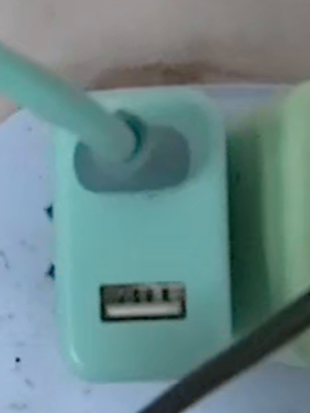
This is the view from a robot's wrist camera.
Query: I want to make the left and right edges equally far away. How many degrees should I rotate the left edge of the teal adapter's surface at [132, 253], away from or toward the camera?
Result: Turn it 3 degrees toward the camera.
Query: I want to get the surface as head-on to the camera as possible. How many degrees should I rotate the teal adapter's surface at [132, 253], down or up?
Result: Turn it 2 degrees up.
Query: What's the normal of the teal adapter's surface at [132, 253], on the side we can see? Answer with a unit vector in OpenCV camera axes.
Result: [-0.03, 0.00, -1.00]
